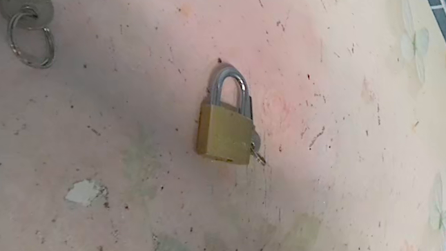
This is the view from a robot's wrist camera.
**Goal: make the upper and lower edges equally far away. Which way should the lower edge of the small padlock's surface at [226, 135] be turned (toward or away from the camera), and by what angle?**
Turn it away from the camera by 1 degree.

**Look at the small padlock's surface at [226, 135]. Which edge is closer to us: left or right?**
Left.

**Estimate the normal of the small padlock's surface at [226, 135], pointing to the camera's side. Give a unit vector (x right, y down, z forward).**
[0.71, -0.03, -0.71]

